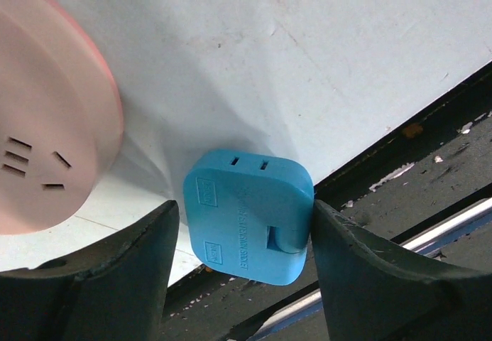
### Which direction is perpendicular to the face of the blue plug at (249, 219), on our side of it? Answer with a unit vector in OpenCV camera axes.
[-0.26, 0.48, -0.84]

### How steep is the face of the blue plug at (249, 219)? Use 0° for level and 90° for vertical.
15°.

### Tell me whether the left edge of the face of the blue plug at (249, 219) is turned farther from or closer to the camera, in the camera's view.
Farther.

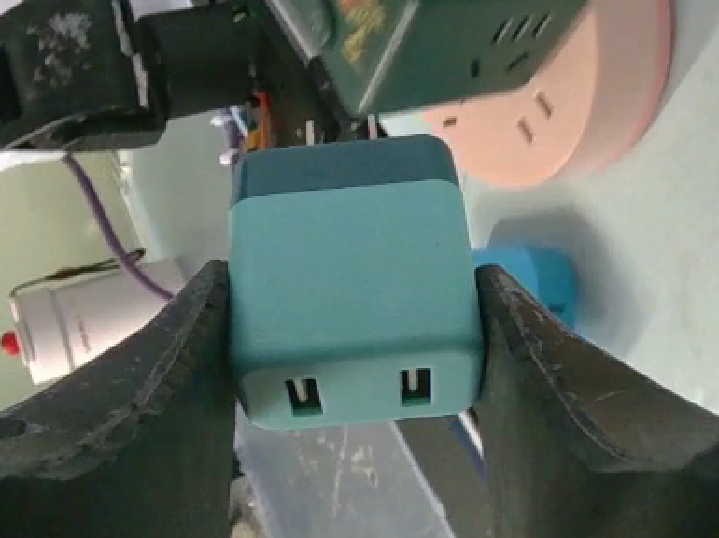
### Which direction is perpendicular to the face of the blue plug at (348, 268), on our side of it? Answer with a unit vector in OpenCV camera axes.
[-0.03, -0.49, -0.87]

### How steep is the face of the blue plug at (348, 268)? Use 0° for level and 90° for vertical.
76°.

